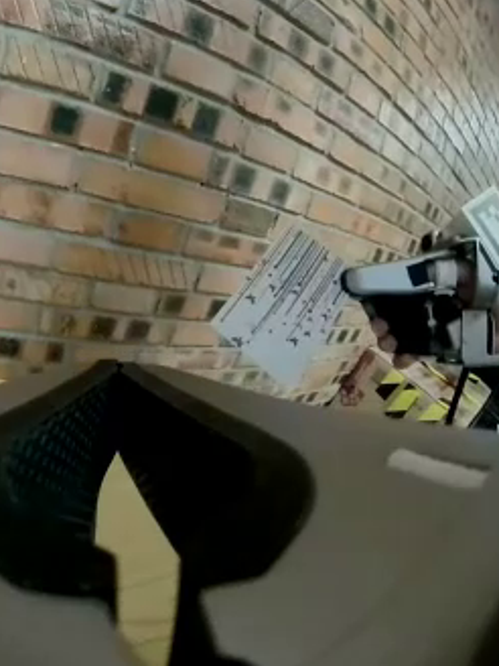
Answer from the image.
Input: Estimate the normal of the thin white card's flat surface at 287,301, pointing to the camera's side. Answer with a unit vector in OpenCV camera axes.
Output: (0.20, -0.01, -0.98)
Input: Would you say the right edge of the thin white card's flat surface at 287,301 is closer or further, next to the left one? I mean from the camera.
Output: Further
